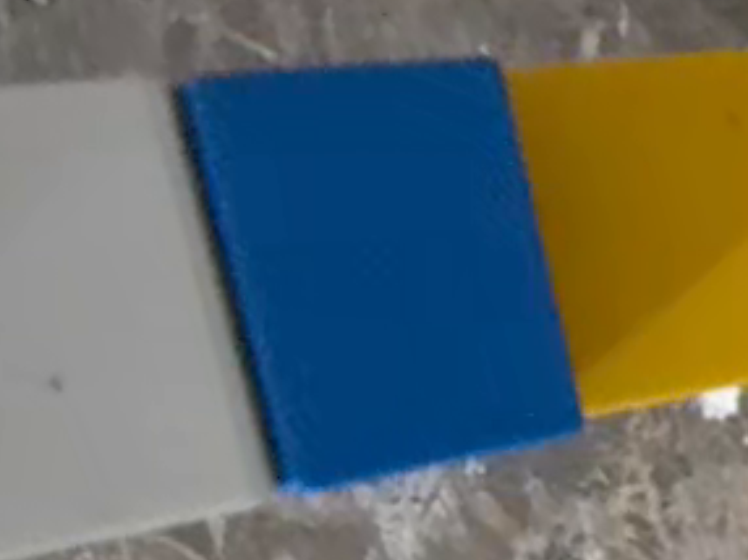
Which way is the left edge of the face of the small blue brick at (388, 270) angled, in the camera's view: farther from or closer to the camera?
Closer

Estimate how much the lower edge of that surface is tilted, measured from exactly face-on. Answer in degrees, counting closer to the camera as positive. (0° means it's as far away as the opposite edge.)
-1

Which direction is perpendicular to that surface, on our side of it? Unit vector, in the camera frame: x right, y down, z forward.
(0.32, 0.02, -0.95)

